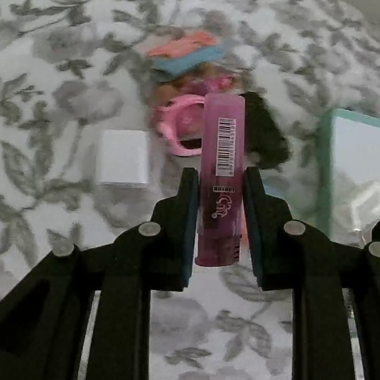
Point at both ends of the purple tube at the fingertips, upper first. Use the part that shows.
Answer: (224, 93) and (219, 266)
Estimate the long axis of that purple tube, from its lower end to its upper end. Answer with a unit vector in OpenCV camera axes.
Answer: [0.03, -0.99, -0.11]
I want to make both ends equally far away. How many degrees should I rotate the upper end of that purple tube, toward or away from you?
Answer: turn it 5 degrees away from me
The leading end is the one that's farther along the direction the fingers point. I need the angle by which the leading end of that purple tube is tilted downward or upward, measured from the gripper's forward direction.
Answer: 64 degrees up
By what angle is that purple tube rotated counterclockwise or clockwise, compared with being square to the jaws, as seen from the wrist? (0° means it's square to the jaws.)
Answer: 2 degrees CW
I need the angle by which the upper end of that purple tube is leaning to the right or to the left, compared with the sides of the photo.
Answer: 2 degrees right
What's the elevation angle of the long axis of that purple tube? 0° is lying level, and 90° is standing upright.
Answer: 17 degrees
